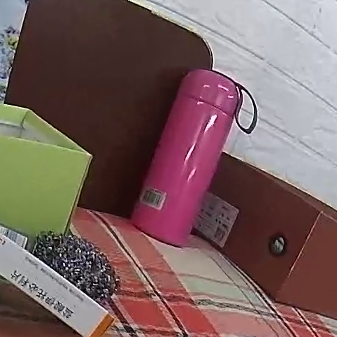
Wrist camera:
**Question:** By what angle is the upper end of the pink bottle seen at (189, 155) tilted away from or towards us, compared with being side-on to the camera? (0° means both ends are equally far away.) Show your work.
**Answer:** Ends: upper (218, 72); lower (157, 239)
Axis, lower to upper (right, down, forward): x=0.36, y=-0.93, z=0.08
Result: 7° away from us

